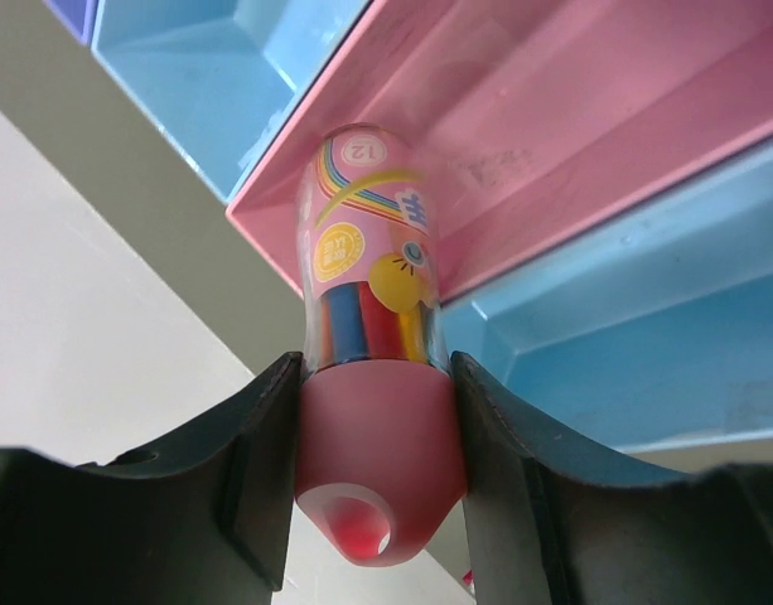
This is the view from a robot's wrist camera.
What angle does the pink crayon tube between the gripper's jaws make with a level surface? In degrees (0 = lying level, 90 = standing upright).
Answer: 51 degrees
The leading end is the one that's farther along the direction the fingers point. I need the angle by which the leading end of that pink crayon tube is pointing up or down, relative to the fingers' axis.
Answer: 9 degrees up
